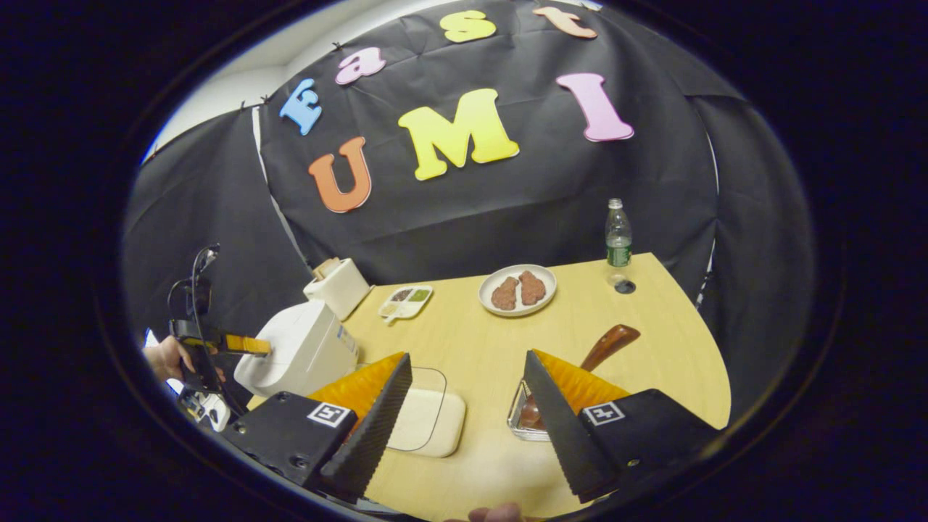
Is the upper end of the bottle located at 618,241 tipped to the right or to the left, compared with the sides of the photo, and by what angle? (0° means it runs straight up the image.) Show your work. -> Ends: upper 615,198; lower 616,285
Result: 0°.
